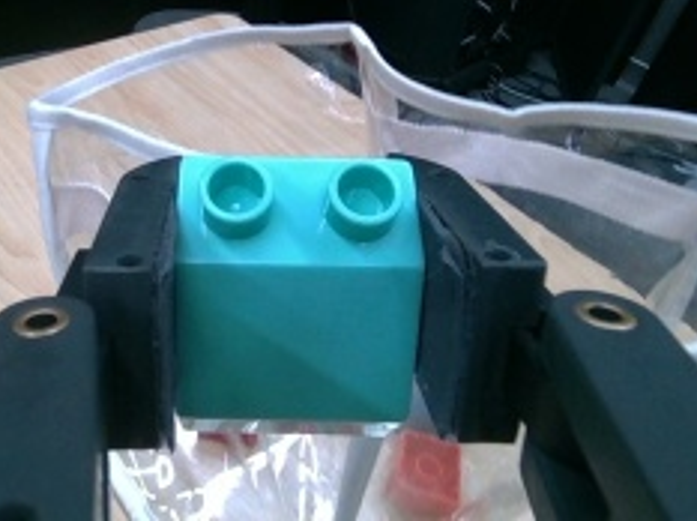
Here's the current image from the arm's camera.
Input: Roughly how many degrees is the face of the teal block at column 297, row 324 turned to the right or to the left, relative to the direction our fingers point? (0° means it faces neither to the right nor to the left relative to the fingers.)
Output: 3° left.
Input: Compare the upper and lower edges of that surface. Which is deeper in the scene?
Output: Lower.
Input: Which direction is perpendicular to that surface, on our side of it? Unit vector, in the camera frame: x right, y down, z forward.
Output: [0.12, 0.36, -0.93]
